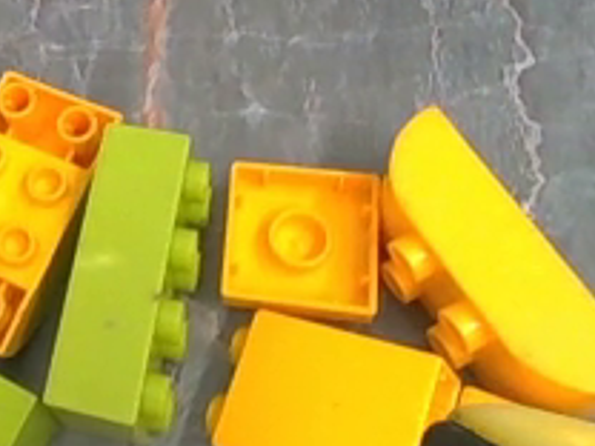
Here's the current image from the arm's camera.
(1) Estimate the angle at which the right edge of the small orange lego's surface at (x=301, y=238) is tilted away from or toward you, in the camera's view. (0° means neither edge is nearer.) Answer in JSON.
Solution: {"direction": "toward", "degrees": 1}
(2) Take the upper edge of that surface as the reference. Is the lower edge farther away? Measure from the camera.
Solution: no
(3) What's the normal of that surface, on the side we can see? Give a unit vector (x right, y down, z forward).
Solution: x=-0.03, y=-0.28, z=-0.96
